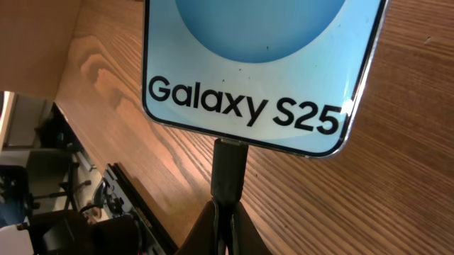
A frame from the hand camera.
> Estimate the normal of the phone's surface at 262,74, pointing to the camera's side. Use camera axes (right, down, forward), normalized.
(-0.25, 0.22, -0.94)
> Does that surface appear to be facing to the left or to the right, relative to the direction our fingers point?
Left
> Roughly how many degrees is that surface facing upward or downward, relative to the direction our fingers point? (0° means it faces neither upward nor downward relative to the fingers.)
Up by 11°
